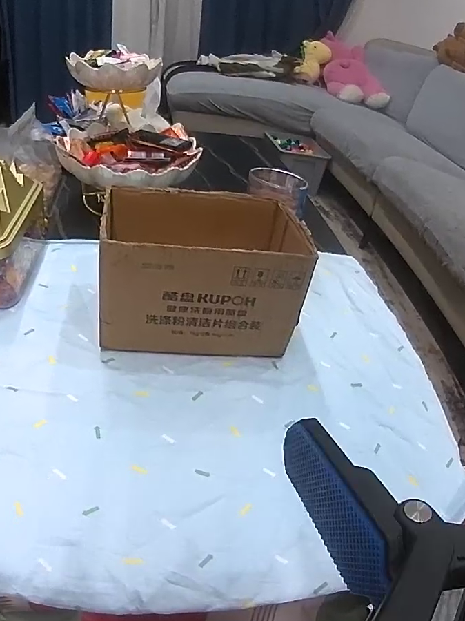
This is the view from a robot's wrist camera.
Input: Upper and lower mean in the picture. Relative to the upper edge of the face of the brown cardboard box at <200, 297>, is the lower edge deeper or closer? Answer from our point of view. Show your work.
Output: Normal (right, down, forward): (0.15, 0.65, -0.75)
Result: Deeper.
